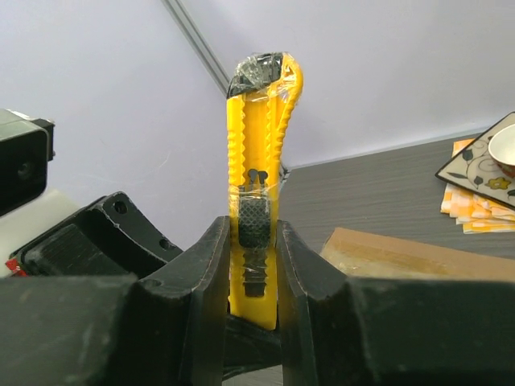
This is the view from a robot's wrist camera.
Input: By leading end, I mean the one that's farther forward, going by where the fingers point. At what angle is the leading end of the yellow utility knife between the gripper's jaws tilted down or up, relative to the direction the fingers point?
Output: up by 47°
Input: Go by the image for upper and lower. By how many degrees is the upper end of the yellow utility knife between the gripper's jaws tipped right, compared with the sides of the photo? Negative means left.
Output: 1
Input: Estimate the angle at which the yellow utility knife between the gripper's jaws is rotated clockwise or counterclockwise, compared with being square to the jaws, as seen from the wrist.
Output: clockwise by 1°
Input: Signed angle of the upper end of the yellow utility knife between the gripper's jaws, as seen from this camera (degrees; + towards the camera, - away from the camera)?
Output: 8
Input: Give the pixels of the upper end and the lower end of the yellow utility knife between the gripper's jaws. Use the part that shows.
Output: column 259, row 51 and column 252, row 328
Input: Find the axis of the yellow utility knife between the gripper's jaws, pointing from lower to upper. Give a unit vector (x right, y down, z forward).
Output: (0.02, -0.99, -0.12)
